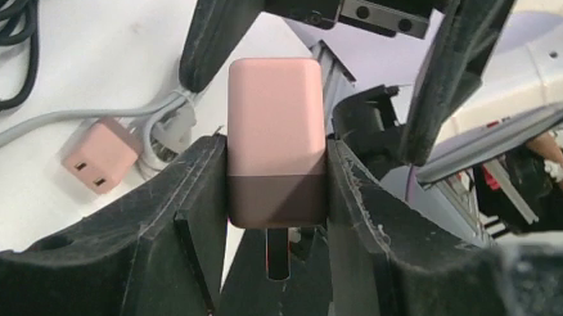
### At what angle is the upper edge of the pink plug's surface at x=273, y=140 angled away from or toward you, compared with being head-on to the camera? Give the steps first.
Normal (right, down, forward): [0.05, -0.06, -1.00]
Result: away from me by 5 degrees

